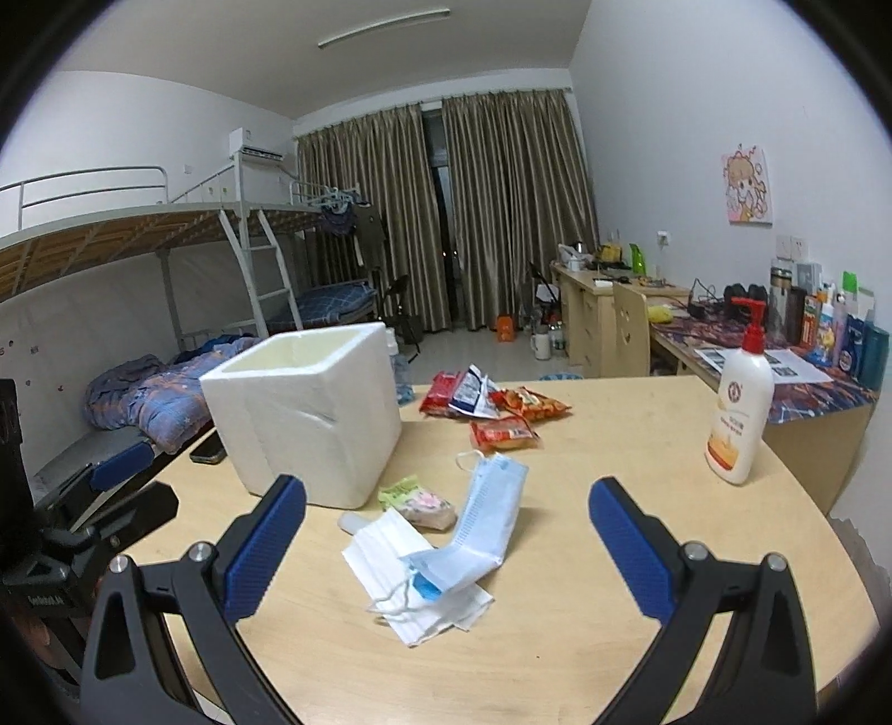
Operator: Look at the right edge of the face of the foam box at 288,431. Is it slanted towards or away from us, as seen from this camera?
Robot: towards
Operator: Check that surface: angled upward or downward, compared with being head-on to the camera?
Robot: down
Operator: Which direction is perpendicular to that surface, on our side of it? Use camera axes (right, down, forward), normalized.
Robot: (-0.14, 0.35, -0.93)
